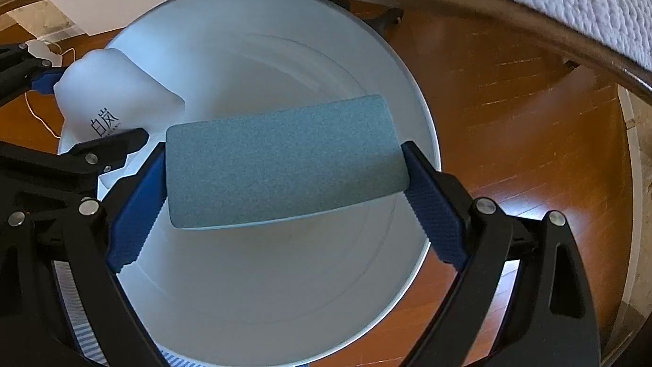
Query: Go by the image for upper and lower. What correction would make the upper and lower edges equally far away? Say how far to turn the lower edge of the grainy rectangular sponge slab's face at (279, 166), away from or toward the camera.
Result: turn it 9° away from the camera
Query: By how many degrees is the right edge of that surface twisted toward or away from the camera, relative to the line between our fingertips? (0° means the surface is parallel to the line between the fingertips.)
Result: 1° away from the camera
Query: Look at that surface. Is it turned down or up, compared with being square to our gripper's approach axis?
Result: up
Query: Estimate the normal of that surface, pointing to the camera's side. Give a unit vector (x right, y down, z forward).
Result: [0.14, -0.10, -0.99]
